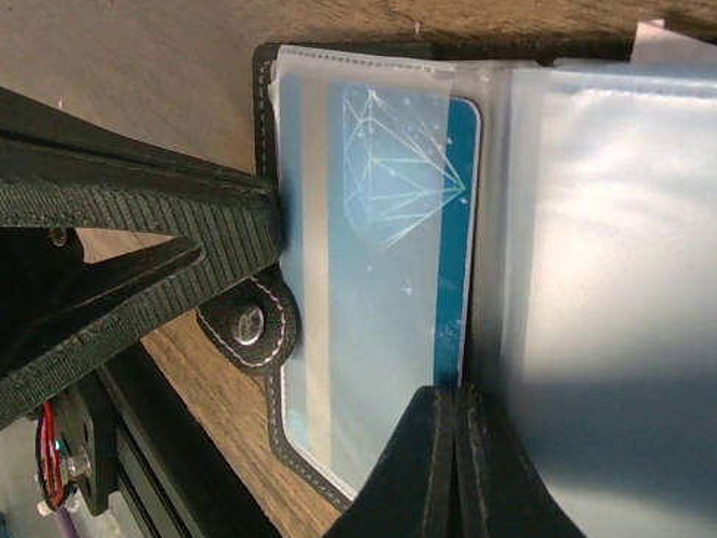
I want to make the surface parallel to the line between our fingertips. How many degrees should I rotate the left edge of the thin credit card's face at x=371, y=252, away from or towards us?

Turn it 44 deg towards us.

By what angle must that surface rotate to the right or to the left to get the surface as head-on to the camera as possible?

Turn it 53 deg right.

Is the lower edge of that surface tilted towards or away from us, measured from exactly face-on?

Away.

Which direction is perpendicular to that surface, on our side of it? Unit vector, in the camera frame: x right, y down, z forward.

(-0.80, 0.20, -0.56)

